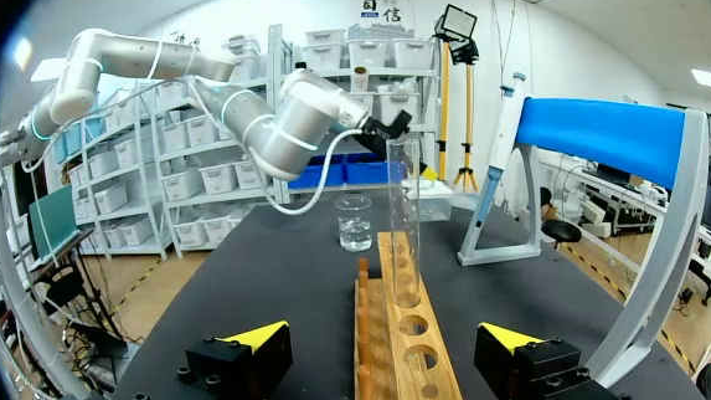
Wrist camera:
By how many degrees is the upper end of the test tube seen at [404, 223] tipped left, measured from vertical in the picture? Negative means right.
2
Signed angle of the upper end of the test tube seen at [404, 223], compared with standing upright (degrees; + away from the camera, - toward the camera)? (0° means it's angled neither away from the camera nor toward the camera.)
4
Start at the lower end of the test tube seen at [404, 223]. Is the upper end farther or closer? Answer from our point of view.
closer
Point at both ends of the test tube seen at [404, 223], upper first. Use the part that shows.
[400, 138] and [406, 307]
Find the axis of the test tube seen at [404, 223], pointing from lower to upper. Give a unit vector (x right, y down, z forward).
x=-0.09, y=-0.97, z=-0.22
